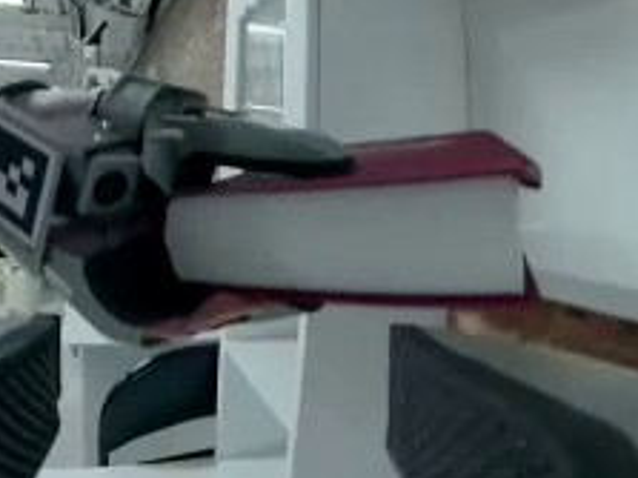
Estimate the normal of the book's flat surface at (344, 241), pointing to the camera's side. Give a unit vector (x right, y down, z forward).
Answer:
x=-0.29, y=0.25, z=-0.92
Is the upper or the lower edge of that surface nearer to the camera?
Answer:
the upper edge
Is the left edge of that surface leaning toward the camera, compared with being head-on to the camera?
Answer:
no
